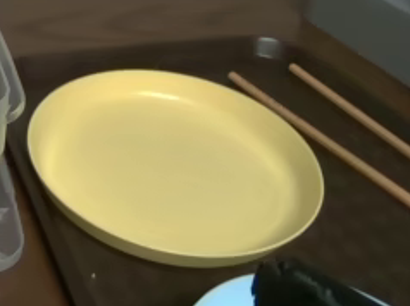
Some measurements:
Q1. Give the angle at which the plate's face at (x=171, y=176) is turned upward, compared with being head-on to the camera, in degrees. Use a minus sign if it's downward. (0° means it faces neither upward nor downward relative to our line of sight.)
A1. 49

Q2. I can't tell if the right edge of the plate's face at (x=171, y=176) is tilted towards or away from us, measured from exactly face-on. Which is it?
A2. away

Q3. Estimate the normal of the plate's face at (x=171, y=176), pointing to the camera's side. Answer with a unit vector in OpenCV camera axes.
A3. [0.24, -0.76, -0.60]

